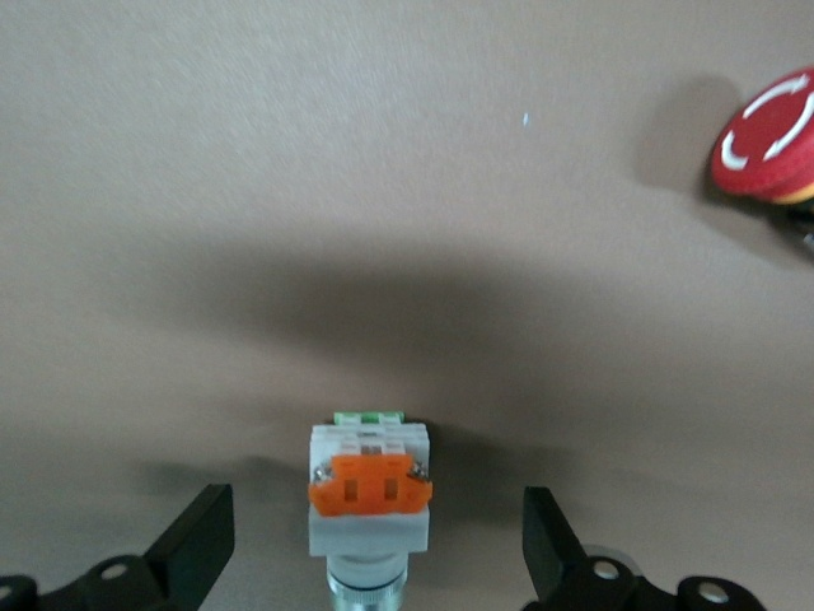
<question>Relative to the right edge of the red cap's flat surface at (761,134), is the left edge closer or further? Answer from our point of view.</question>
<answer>Further.</answer>
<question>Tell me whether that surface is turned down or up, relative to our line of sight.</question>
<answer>Up.</answer>
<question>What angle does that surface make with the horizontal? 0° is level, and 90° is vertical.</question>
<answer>85 degrees.</answer>
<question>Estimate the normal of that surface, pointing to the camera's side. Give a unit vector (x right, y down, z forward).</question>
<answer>x=-0.88, y=-0.39, z=-0.28</answer>
